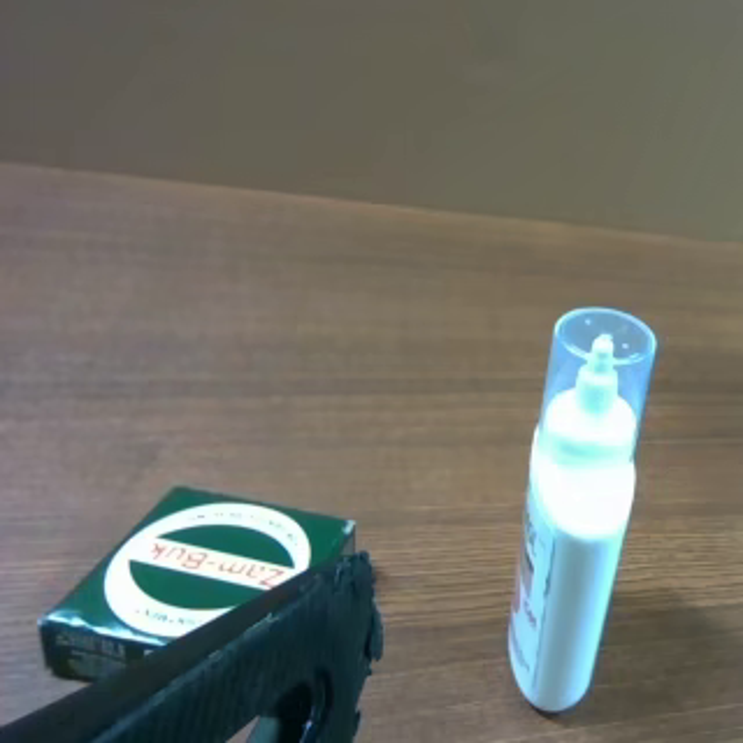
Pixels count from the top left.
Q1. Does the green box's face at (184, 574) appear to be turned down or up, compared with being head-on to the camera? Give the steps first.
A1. Normal (right, down, forward): [0.01, -0.80, -0.60]
Result: up

